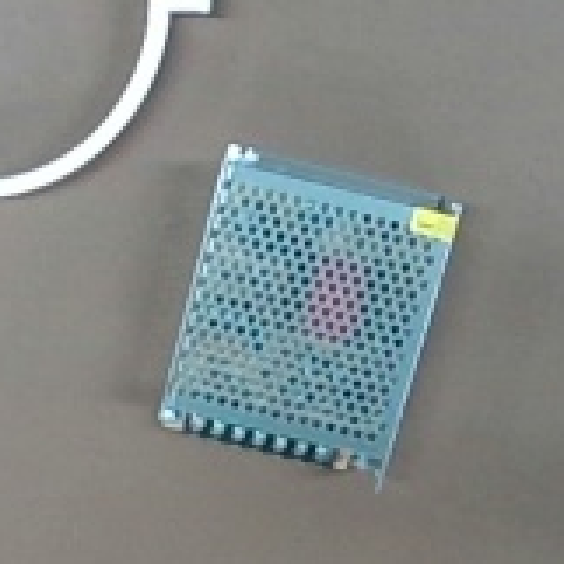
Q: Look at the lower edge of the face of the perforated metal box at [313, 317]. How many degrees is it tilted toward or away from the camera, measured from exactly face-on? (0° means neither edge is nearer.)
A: 13 degrees away
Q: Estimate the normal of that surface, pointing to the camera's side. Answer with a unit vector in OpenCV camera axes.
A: x=-0.03, y=0.20, z=-0.98
